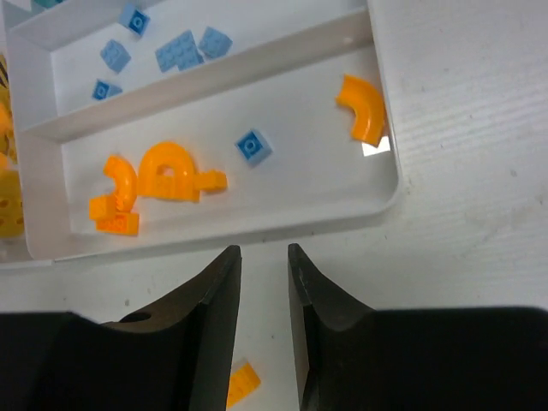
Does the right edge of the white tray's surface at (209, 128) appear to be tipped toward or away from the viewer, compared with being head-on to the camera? toward
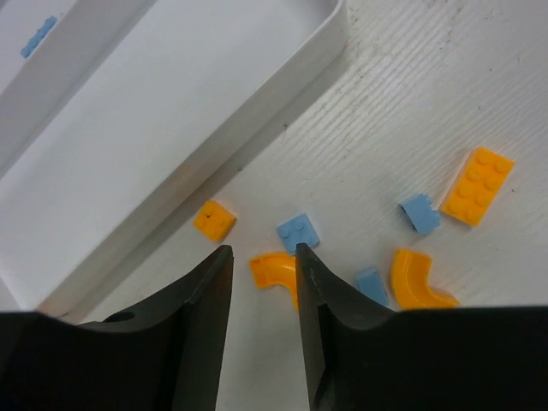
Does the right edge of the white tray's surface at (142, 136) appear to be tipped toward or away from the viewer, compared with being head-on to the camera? toward
